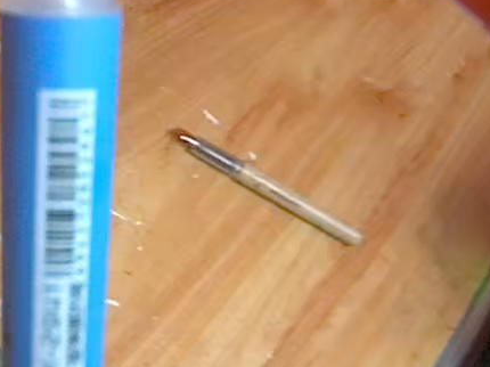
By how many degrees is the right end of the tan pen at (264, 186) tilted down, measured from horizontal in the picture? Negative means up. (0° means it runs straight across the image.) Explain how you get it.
Ends: right (361, 243); left (173, 132)
Result: 31
